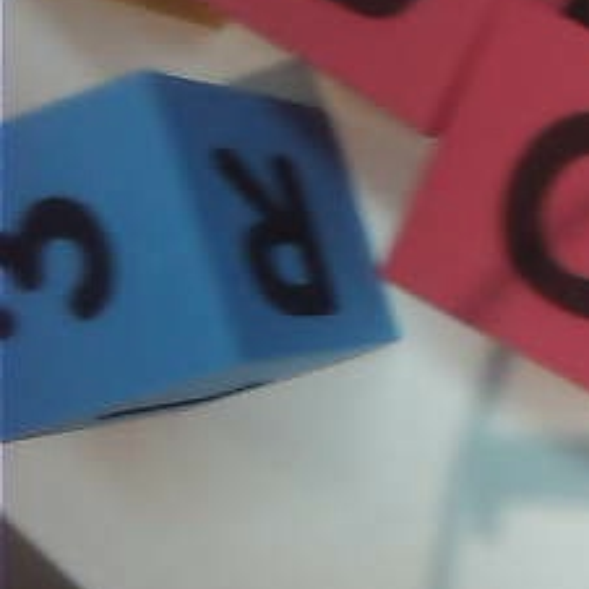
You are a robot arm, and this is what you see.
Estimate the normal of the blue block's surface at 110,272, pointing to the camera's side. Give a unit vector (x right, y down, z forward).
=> [-0.55, 0.02, -0.83]
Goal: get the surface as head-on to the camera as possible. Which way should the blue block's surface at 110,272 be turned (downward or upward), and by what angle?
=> 0 degrees
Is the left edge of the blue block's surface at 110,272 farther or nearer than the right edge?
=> Farther
